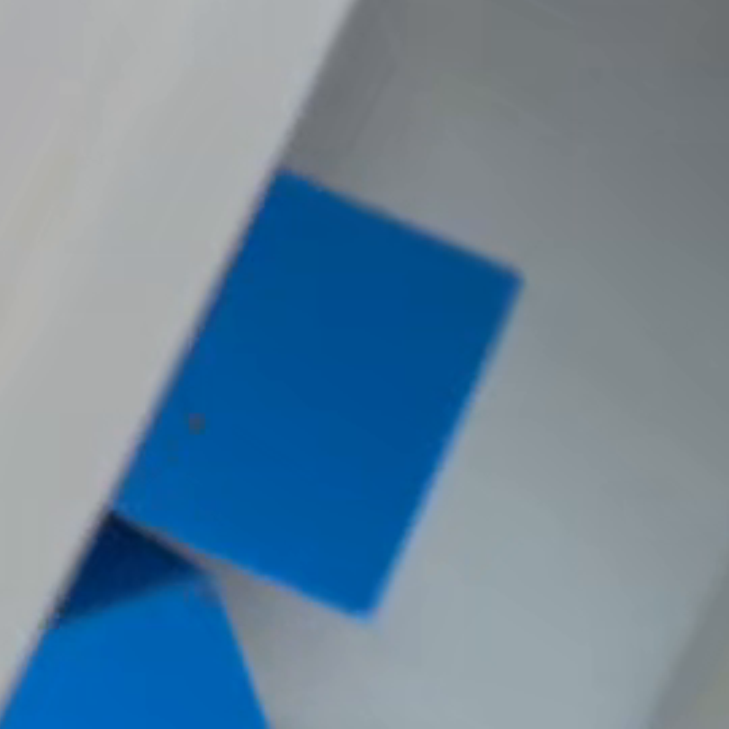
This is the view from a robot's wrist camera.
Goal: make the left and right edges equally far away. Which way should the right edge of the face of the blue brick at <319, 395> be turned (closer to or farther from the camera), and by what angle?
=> Turn it closer to the camera by 31°
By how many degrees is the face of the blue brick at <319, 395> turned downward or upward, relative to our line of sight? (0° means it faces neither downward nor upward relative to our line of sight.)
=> Down by 13°
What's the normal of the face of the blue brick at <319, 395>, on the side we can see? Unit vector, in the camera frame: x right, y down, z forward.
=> (0.52, 0.18, -0.84)
